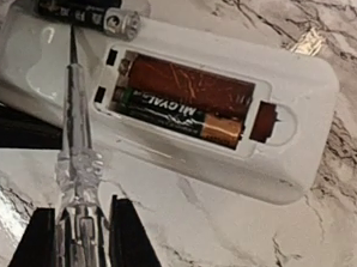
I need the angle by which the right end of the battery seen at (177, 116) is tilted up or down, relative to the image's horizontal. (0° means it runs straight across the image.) Down by 17 degrees.
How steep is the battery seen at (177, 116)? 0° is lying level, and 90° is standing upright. 11 degrees.
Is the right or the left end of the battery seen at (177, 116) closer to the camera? The right end.
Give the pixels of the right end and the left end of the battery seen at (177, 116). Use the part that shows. (240, 136) and (114, 96)
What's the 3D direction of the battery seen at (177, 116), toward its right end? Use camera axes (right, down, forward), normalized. (0.93, 0.31, -0.20)
